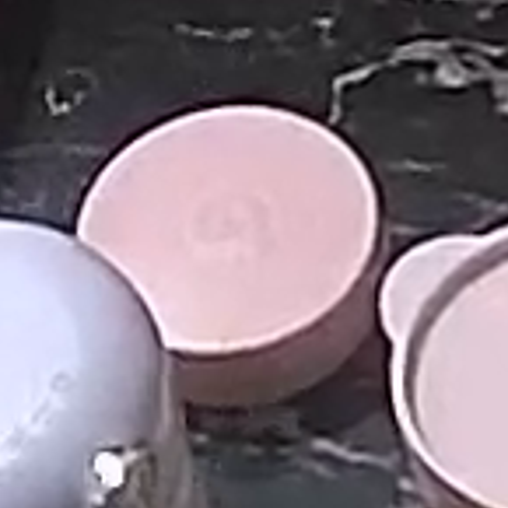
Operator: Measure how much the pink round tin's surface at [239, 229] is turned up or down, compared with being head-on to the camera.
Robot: up by 36°
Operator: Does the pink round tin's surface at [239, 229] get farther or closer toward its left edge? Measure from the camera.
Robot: farther
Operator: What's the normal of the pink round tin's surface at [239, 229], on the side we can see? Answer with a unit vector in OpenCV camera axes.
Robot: x=-0.14, y=-0.57, z=-0.81
